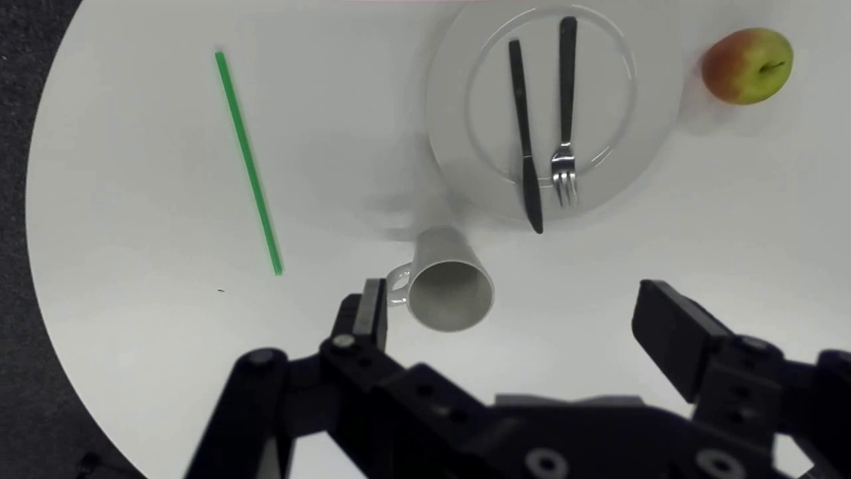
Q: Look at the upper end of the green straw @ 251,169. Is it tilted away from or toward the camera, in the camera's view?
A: Toward.
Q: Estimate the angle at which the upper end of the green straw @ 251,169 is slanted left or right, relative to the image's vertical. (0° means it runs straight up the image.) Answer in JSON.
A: {"direction": "left", "degrees": 15}
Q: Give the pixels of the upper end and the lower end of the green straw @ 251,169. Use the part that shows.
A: 218,51 and 280,275
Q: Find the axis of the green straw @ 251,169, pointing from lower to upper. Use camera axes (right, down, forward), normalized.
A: (-0.10, -0.89, -0.44)
